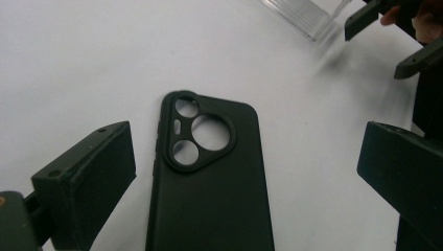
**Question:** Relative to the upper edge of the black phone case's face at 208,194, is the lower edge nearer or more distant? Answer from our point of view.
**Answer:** Nearer.

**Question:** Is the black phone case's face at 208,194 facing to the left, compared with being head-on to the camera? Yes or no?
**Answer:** No.

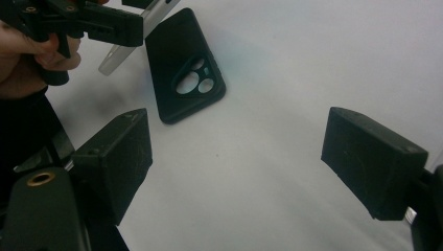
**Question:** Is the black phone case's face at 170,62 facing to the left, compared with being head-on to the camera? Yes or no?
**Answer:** Yes.

